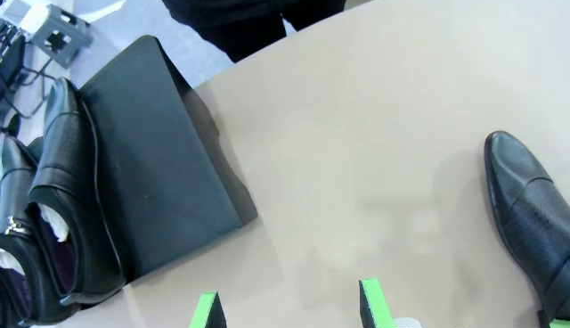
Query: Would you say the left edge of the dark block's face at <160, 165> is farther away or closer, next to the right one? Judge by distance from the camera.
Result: farther away
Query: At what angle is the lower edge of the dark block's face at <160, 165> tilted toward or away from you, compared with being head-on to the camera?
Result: 1 degree away from me
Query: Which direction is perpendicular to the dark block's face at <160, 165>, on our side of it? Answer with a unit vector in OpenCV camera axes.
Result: (-0.17, 0.00, -0.98)
